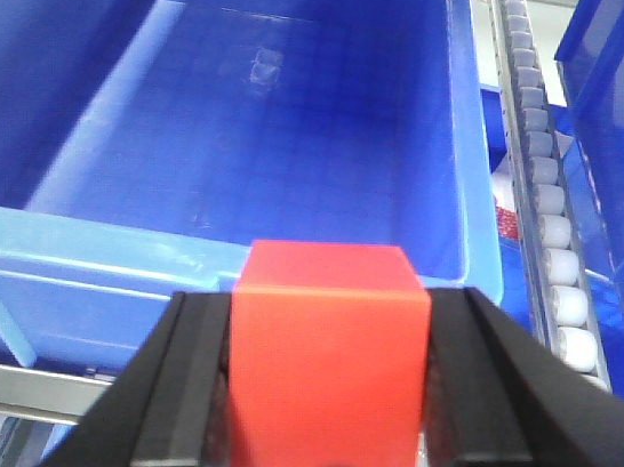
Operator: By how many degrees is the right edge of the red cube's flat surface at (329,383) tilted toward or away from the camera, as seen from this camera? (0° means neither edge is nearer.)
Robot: away by 6 degrees
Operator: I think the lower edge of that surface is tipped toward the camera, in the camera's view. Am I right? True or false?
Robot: false
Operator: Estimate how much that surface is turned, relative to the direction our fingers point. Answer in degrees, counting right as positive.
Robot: 3
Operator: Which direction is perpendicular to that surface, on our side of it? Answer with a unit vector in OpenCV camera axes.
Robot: (0.06, 0.41, -0.91)
